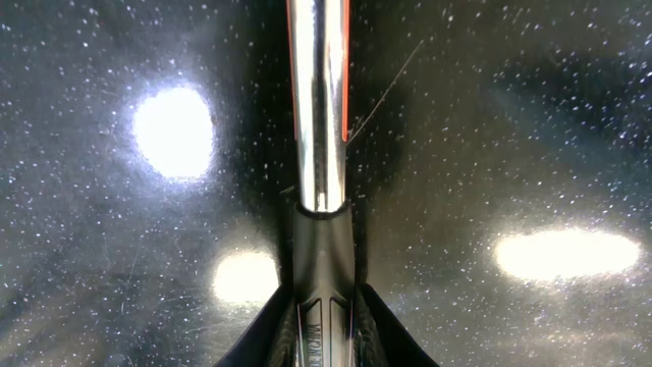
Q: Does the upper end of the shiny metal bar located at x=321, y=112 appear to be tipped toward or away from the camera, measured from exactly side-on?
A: toward the camera
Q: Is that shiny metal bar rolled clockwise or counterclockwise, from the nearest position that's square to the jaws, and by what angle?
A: 2° counterclockwise
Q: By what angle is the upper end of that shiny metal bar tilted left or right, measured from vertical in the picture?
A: 1° left
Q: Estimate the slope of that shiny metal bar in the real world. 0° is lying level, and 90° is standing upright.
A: 1°
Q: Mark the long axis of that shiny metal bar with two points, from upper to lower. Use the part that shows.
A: x=318, y=0 and x=323, y=212
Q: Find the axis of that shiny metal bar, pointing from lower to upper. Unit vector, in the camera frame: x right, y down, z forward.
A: (-0.02, -0.89, -0.47)
